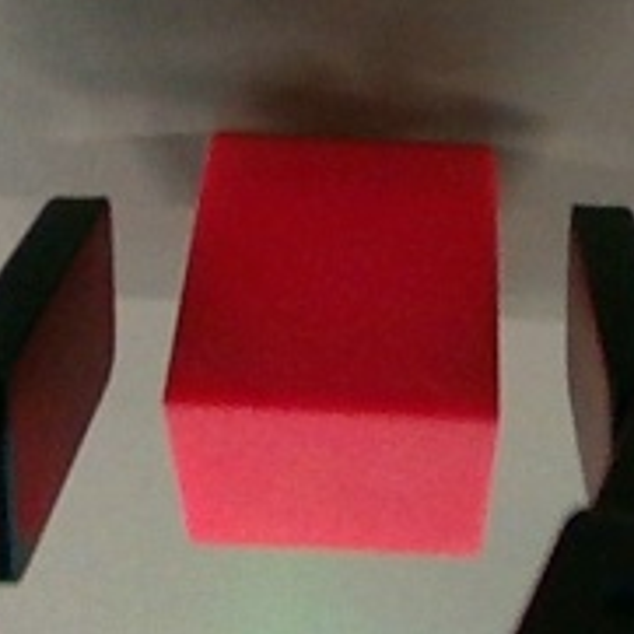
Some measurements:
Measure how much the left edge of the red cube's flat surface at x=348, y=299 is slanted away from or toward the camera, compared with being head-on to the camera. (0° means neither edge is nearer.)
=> 1 deg away from the camera
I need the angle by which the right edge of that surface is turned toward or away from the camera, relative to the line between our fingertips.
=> 2 deg away from the camera
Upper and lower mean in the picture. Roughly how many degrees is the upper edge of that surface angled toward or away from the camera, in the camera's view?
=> 25 deg away from the camera
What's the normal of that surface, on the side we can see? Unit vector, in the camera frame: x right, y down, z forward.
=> (-0.04, -0.41, -0.91)
